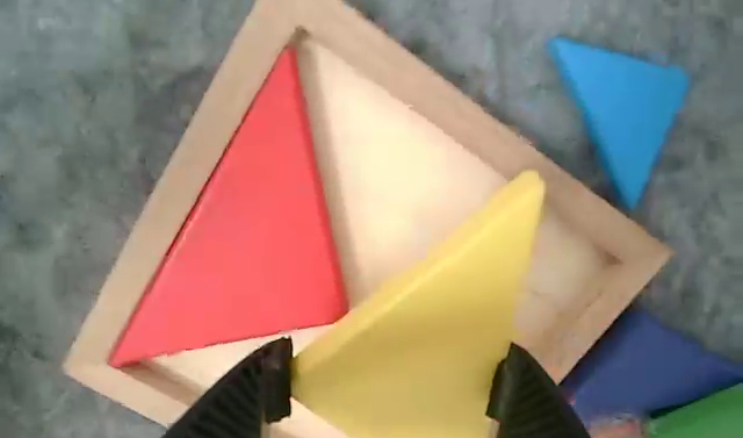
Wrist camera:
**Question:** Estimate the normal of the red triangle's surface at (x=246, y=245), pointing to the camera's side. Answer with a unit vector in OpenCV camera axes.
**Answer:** x=-0.02, y=0.15, z=-0.99

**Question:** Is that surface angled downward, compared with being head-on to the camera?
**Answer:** yes

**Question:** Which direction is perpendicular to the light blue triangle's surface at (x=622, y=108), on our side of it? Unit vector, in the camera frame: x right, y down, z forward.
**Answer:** x=-0.08, y=0.16, z=-0.98

